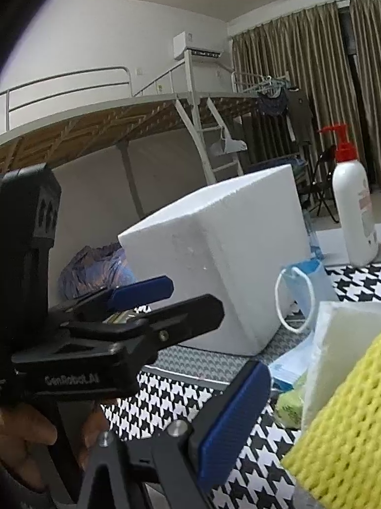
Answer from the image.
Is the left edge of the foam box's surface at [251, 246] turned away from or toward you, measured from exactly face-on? toward me
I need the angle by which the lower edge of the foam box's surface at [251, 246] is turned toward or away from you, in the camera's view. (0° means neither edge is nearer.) toward me by 6 deg
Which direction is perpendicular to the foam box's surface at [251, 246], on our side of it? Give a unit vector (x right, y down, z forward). x=0.63, y=-0.06, z=-0.77
